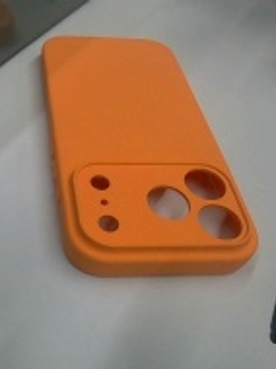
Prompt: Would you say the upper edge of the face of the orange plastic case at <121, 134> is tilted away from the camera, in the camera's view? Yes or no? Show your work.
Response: Normal (right, down, forward): (0.25, -0.70, -0.67)
Result: yes

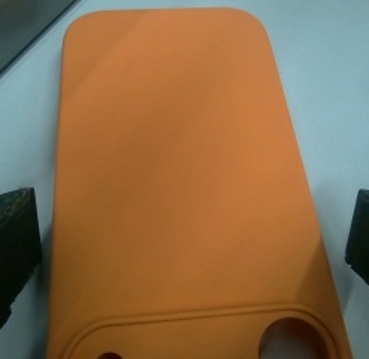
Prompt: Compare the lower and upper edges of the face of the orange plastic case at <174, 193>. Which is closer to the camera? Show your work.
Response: Normal (right, down, forward): (0.09, -0.40, -0.91)
Result: lower

